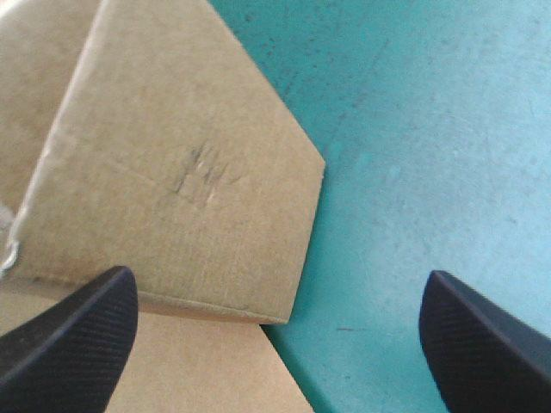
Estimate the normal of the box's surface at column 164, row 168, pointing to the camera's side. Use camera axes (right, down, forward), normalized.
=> x=0.88, y=0.14, z=-0.45
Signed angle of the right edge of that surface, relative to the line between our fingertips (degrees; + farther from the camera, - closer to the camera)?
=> 62
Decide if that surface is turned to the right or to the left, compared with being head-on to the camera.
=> To the right.
